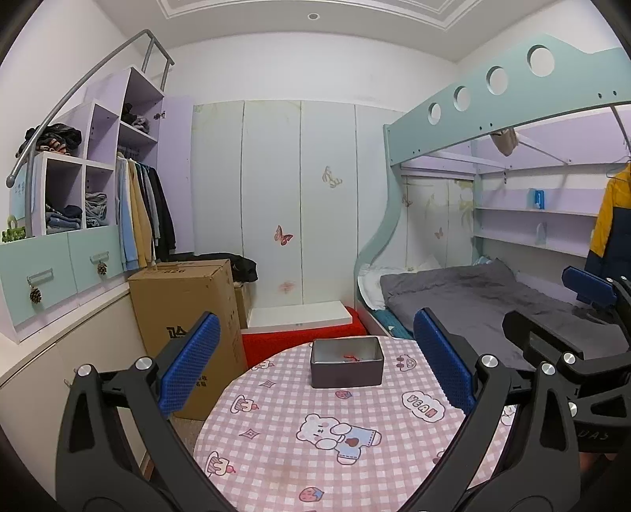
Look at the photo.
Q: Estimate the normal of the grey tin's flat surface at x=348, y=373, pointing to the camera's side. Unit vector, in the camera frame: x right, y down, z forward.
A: [-0.05, 0.19, -0.98]
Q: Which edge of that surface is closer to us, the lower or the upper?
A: upper
